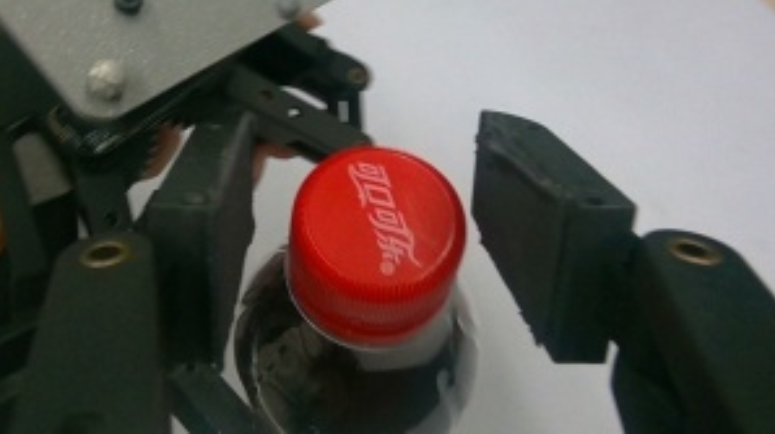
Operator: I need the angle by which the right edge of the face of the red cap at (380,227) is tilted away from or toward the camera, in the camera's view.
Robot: 7° away from the camera
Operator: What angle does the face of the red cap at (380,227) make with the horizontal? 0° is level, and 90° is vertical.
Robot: 5°
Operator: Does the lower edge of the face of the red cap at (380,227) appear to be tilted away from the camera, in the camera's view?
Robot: no
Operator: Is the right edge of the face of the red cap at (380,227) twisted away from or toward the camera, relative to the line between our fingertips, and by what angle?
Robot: 1° away from the camera
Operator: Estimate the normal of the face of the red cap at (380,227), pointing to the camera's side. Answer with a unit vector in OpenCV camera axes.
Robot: [0.12, -0.53, -0.84]
